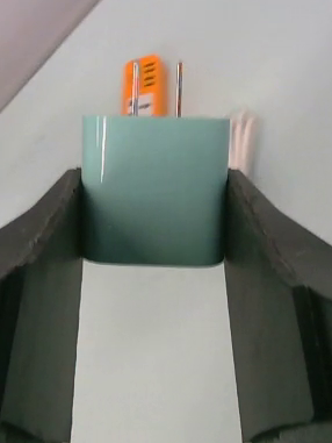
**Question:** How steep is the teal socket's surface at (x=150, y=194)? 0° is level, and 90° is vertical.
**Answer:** 38°.

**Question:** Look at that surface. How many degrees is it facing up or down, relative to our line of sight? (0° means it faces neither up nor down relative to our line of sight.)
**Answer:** 0°.

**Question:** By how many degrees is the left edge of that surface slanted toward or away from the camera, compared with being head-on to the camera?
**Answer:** 0°.

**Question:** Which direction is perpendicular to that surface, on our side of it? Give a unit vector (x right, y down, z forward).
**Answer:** [0.03, 0.05, -1.00]

